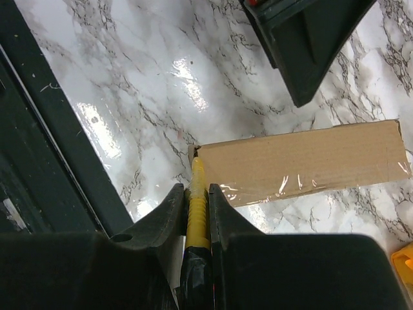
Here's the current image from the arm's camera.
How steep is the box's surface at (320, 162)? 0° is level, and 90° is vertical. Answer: 9°.
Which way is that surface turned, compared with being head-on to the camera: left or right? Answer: Right.
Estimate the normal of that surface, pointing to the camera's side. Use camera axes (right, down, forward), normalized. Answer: x=0.11, y=-0.08, z=-0.99
